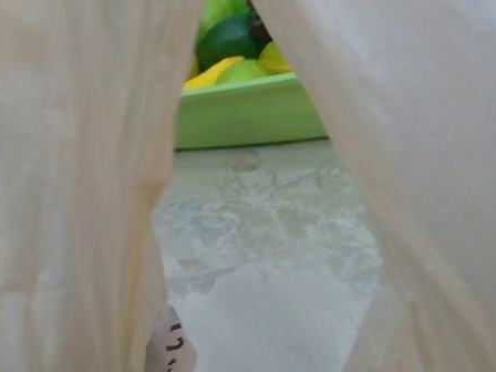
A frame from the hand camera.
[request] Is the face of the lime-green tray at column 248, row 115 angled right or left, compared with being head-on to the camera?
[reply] Left.
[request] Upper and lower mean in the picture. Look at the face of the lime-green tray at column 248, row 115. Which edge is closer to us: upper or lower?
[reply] The upper edge.
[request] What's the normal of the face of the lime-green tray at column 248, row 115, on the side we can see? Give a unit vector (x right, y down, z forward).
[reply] [-0.17, 0.84, -0.51]
